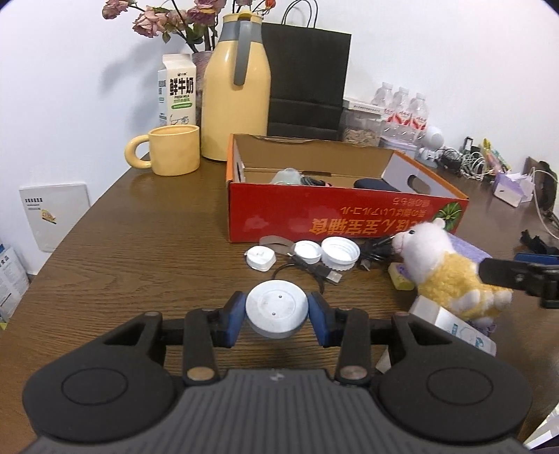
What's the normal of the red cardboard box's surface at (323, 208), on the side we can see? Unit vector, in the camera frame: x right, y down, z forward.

x=0.15, y=0.58, z=-0.80

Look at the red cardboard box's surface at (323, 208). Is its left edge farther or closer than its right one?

closer

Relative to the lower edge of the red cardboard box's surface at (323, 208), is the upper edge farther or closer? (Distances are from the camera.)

closer

